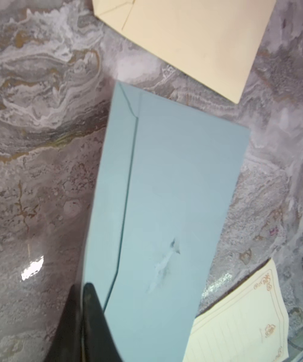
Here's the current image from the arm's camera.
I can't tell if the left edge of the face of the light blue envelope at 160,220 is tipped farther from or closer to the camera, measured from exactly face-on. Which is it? closer to the camera
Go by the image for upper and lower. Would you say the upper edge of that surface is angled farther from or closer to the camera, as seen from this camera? closer to the camera
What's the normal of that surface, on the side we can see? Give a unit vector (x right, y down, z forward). [0.58, 0.22, -0.79]
